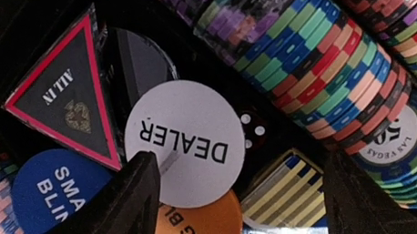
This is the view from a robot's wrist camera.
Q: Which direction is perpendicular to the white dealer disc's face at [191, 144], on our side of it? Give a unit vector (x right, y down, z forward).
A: [-0.23, 0.08, -0.97]
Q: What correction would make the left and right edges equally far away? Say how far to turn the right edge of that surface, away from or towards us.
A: turn it 17 degrees away from us
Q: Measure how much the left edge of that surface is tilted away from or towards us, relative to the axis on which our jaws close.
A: 7 degrees away
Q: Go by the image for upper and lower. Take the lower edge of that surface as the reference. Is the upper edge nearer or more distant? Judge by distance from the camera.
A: nearer
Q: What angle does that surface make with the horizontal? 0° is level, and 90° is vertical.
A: 8 degrees
